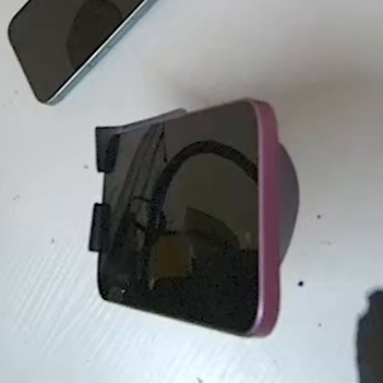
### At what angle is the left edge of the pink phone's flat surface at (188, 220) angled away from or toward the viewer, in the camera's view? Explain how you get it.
Normal (right, down, forward): x=-0.89, y=-0.07, z=-0.46
Result: 63 deg away

